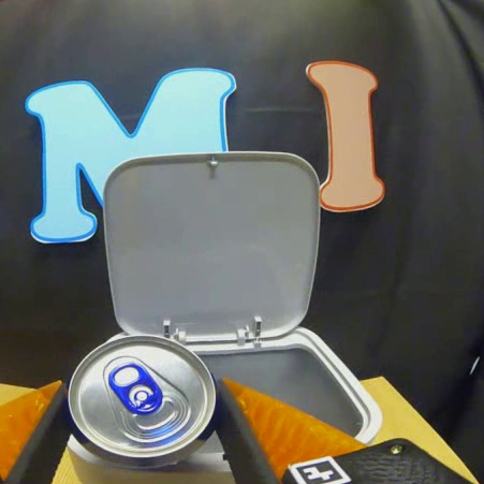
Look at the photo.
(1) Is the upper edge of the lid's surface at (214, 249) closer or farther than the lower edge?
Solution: Closer.
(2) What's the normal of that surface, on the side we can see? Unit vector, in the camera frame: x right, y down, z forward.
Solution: x=0.19, y=0.33, z=-0.92
